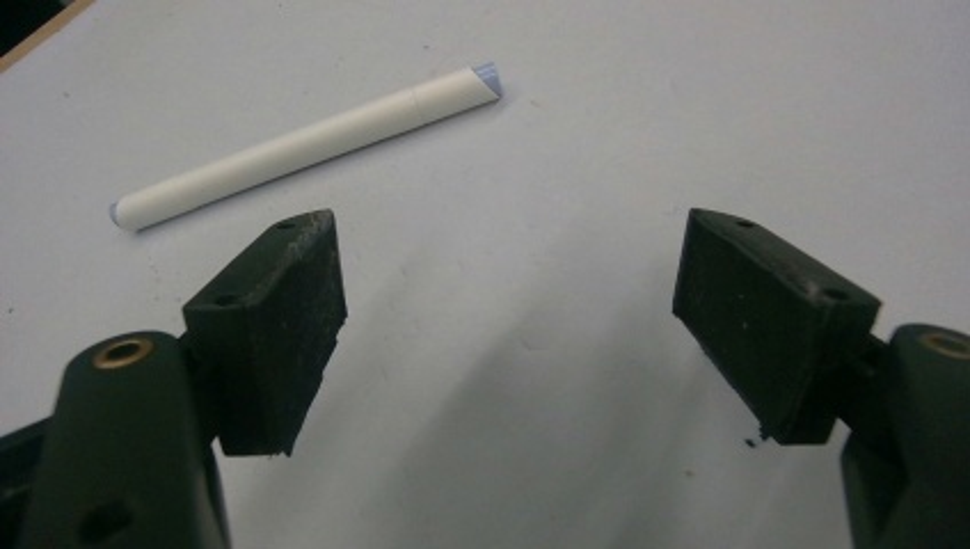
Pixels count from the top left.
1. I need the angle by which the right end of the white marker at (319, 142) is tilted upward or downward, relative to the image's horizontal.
Up by 20 degrees.
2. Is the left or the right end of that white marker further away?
Left.
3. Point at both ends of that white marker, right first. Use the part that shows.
(498, 76) and (112, 219)
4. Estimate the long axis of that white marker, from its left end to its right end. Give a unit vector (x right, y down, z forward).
x=0.95, y=-0.30, z=-0.12
